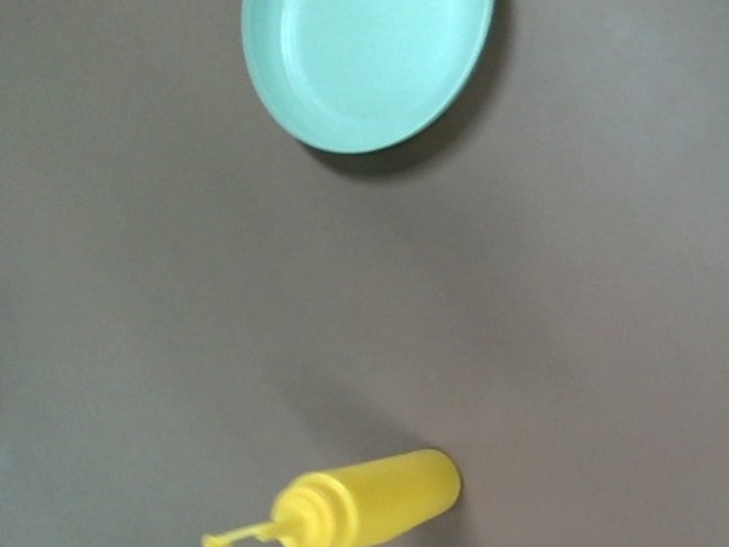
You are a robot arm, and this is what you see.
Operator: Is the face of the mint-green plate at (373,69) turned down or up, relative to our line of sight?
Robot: up
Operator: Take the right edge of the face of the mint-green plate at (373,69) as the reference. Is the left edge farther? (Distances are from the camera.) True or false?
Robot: true
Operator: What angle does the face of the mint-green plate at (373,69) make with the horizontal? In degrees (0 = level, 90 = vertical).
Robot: 2 deg
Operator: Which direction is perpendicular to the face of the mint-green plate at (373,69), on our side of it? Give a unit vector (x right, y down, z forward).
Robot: x=-0.54, y=-0.15, z=-0.83
